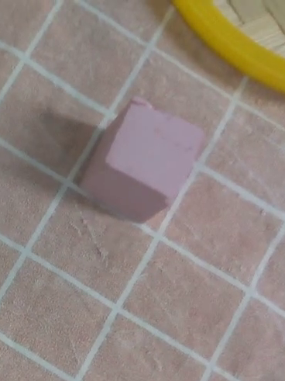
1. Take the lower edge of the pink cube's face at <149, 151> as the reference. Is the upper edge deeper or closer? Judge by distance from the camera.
deeper
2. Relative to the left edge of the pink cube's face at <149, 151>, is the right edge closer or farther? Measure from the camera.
farther
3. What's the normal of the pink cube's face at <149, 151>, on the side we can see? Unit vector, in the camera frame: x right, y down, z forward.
(0.40, -0.34, -0.85)
